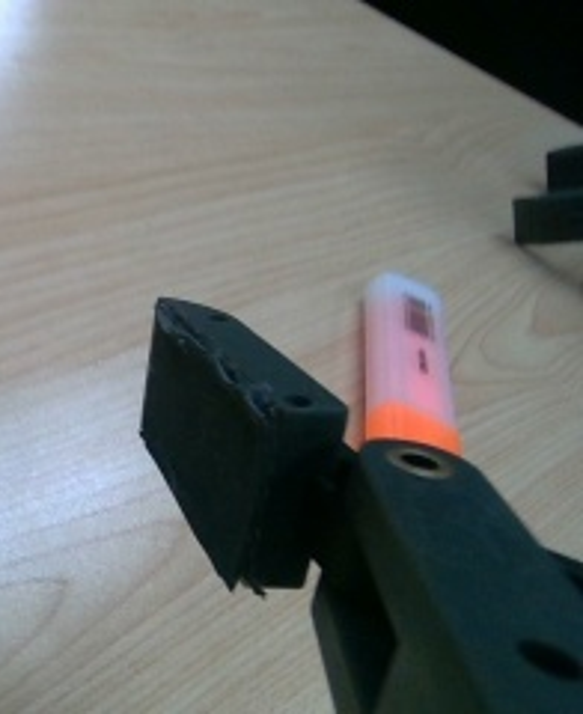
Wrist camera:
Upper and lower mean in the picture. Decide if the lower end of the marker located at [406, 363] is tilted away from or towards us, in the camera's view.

Towards.

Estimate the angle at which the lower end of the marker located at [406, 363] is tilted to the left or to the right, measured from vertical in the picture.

Right by 4°.

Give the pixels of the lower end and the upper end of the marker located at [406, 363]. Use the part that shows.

[413, 454] and [399, 272]

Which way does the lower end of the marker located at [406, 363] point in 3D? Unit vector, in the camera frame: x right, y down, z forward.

[-0.06, 0.62, -0.78]

